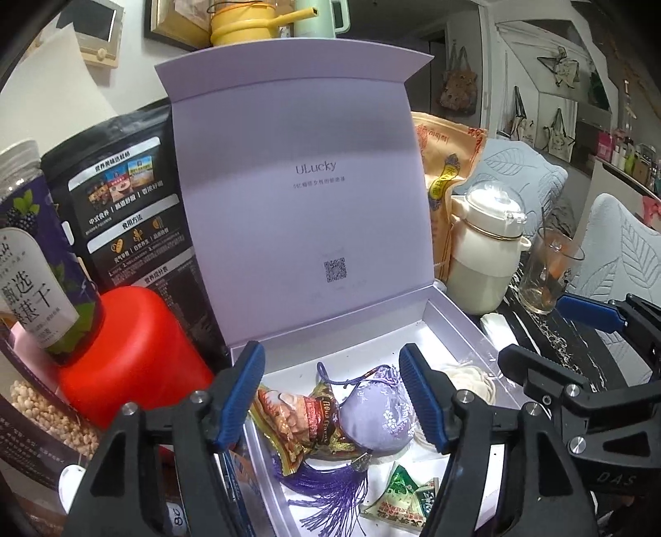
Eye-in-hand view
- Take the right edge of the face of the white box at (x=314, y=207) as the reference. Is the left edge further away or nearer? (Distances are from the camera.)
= nearer
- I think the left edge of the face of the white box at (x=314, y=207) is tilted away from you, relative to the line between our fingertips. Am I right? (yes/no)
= no
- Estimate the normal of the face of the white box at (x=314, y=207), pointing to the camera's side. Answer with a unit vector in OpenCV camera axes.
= x=0.32, y=0.21, z=-0.93
